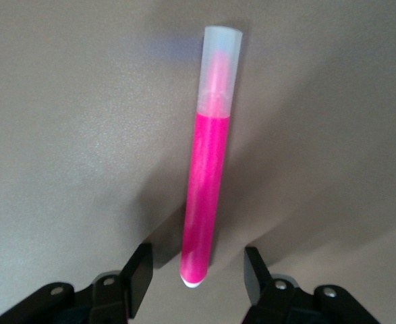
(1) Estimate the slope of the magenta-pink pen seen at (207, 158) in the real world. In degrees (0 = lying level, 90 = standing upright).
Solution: 1 deg
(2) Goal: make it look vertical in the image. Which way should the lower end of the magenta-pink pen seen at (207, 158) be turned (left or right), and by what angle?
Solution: Turn it right by 6 deg
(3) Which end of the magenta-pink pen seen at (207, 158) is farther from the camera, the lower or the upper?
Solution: Lower
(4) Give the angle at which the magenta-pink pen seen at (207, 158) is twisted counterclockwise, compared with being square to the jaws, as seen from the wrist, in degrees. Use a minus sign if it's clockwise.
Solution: -7
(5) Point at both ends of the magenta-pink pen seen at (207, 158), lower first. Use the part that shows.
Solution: (193, 287) and (222, 26)
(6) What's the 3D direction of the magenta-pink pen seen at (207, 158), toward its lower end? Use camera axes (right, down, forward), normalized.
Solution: (-0.09, 0.94, 0.33)
